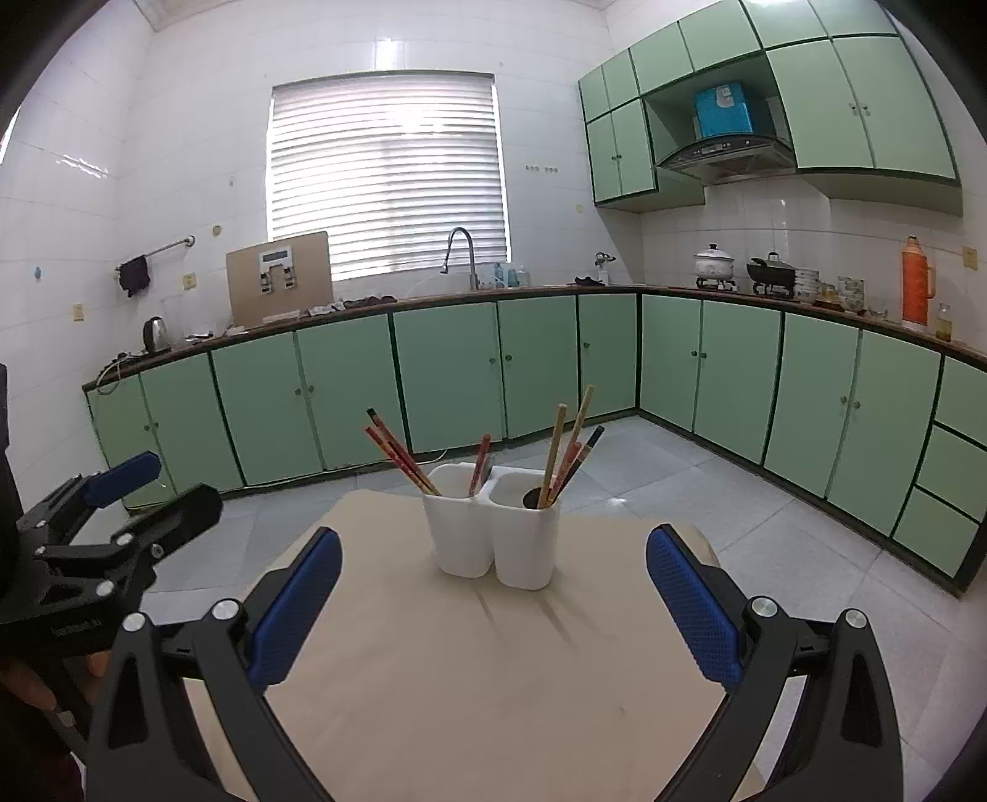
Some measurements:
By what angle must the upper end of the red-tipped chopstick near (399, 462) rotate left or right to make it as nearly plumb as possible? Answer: Turn it right by 29 degrees.
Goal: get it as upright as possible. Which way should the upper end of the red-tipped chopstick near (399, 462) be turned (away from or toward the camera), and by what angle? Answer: Turn it away from the camera by 5 degrees.
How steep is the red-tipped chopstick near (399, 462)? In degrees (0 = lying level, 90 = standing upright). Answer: 60 degrees.
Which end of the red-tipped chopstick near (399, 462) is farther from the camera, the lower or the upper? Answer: Lower.
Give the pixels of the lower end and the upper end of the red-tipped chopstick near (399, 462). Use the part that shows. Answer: (433, 498) and (366, 426)
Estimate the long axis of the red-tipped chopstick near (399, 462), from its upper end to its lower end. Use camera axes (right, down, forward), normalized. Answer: [0.51, 0.73, 0.45]
